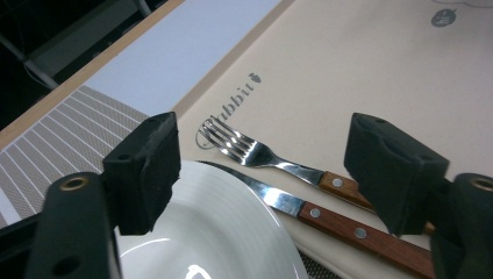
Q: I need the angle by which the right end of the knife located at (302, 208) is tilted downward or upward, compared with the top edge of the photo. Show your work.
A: Ends: right (435, 274); left (202, 158)
Result: 26 deg down.
